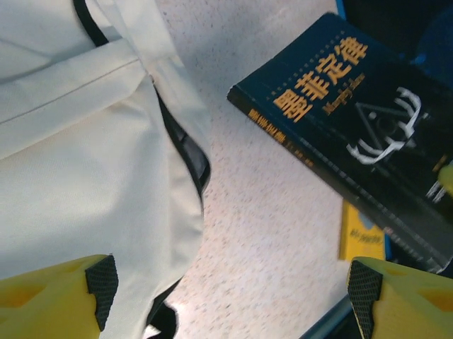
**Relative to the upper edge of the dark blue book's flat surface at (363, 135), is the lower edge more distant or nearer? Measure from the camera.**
Nearer.

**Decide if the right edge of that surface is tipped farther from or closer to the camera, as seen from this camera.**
Farther.

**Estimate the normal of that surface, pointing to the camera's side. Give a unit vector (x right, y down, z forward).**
[0.07, -0.37, -0.93]

